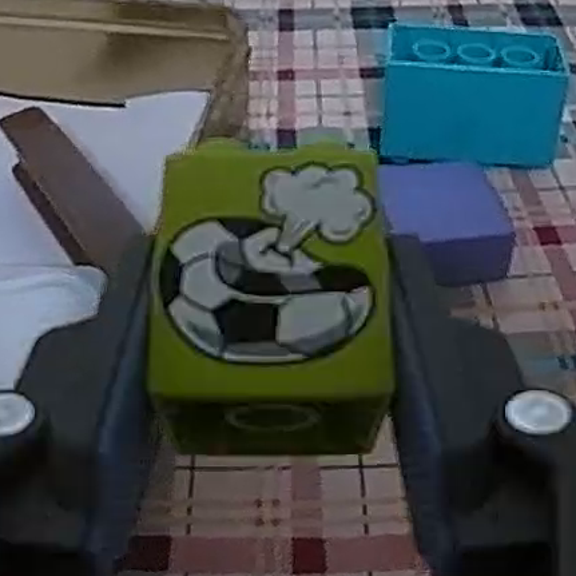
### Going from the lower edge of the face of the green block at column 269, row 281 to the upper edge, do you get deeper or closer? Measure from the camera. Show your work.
Normal (right, down, forward): x=-0.03, y=-0.45, z=-0.89
Result: deeper

